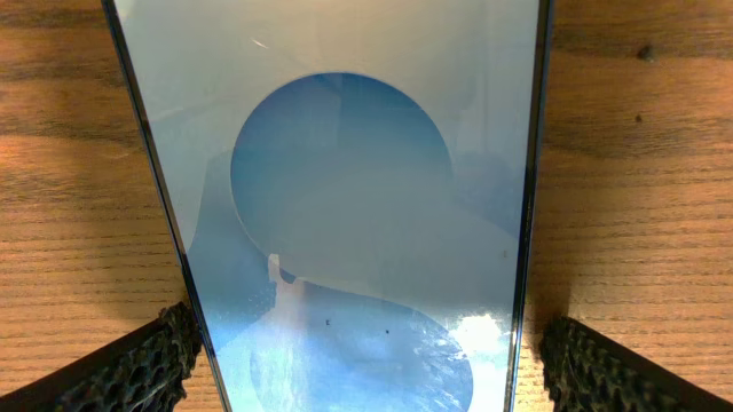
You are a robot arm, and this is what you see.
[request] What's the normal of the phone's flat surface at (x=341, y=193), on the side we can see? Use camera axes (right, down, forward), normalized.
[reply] (-0.03, 0.35, -0.94)
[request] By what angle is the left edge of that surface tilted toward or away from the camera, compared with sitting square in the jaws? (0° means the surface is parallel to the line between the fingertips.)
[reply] 1 degree away from the camera
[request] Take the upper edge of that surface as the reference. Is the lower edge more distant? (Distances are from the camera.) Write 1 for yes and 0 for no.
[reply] 1
